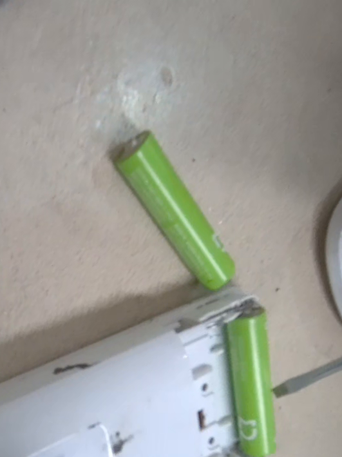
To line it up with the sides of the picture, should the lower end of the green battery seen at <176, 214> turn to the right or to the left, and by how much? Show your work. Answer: Ends: lower <223, 285>; upper <127, 140>
Result: Turn it left by 33°.
